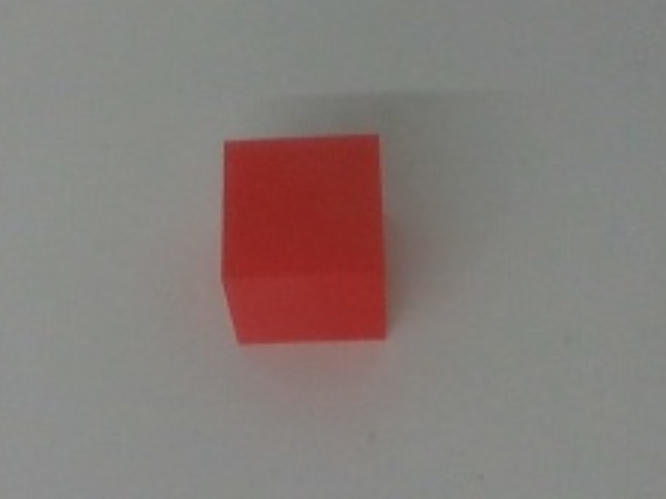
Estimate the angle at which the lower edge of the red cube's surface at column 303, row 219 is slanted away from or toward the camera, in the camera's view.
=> 31° toward the camera
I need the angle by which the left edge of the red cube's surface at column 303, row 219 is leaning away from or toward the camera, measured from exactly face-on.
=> 5° away from the camera
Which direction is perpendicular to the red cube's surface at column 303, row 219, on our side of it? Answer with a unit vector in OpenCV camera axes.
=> (-0.06, -0.49, -0.87)
